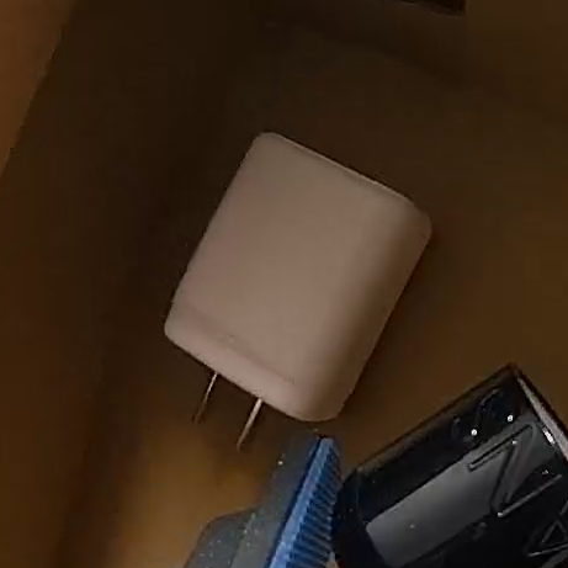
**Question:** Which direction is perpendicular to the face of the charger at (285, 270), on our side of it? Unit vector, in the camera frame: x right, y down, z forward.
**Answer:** (-0.37, -0.10, -0.92)

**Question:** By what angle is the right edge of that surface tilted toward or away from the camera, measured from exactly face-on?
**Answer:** 22 deg toward

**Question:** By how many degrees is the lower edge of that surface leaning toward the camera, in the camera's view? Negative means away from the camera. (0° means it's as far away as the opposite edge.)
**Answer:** 7

